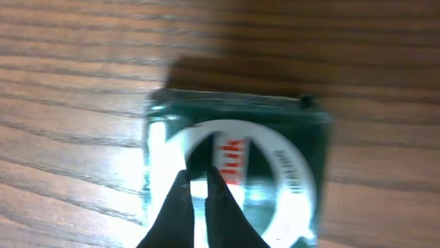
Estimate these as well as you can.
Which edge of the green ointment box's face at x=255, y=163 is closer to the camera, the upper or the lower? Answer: Upper
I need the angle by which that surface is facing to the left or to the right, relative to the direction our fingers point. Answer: 7° left
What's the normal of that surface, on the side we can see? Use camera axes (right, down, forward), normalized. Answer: (-0.03, 0.26, -0.96)
